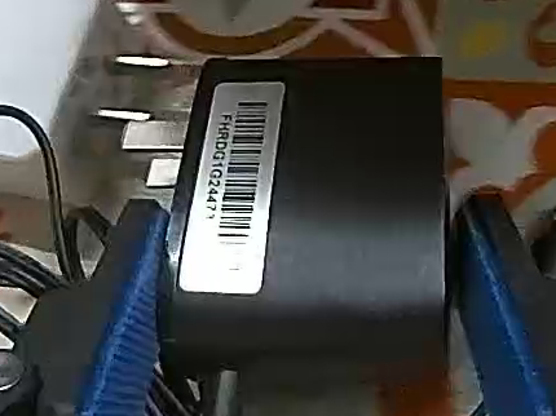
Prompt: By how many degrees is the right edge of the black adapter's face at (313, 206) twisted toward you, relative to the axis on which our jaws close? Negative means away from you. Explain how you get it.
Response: Normal (right, down, forward): x=-0.11, y=-0.44, z=-0.89
Line between the fingertips: x=1.00, y=0.01, z=-0.04
Result: 5

